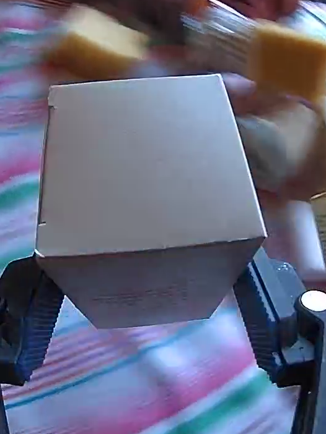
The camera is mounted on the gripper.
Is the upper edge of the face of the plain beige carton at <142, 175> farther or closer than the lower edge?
farther
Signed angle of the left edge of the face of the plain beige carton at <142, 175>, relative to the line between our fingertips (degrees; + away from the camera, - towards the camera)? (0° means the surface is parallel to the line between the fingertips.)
4
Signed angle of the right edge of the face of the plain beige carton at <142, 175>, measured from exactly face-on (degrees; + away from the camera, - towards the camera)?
-4
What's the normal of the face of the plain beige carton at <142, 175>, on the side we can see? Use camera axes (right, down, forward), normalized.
x=-0.02, y=-0.42, z=-0.91
